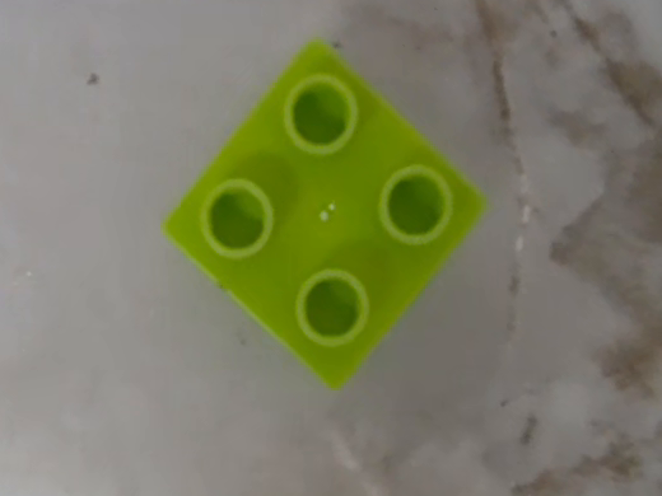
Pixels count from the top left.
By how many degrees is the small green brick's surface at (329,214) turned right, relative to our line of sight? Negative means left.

4

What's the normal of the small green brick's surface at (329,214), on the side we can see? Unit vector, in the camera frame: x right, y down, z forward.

x=0.07, y=0.02, z=-1.00

